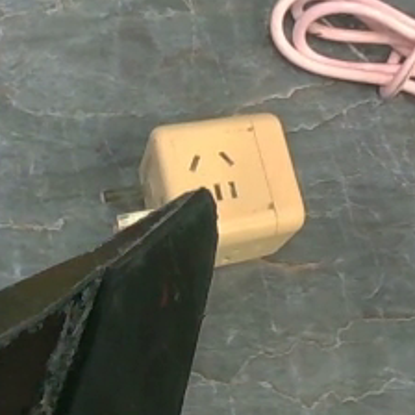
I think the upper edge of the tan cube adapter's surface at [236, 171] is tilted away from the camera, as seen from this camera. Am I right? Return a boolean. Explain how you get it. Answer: Normal (right, down, forward): x=0.17, y=-0.30, z=-0.94
Result: true
